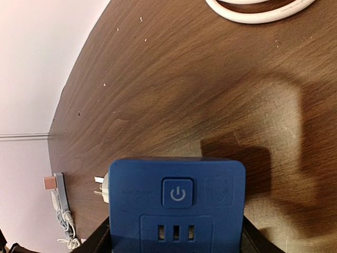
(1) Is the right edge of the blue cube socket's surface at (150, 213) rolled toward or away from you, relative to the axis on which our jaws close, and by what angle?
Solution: 0°
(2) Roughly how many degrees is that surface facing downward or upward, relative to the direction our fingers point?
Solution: upward by 32°
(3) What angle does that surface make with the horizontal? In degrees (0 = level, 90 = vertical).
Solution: 44°
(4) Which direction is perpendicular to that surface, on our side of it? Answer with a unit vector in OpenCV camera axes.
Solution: (-0.03, -0.14, -0.99)
